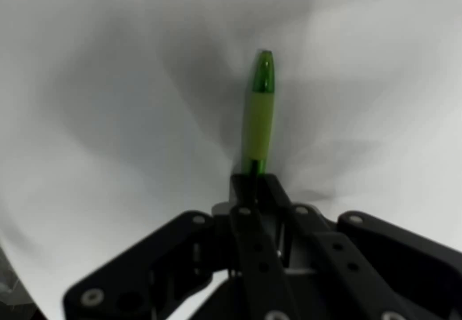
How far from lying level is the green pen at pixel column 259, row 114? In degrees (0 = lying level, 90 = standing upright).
2°
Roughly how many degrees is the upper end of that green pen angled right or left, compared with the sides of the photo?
7° right
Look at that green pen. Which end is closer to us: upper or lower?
the upper end
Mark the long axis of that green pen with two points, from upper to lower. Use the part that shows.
column 267, row 50 and column 252, row 174
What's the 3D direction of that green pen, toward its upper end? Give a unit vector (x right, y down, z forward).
[0.08, -0.92, -0.38]
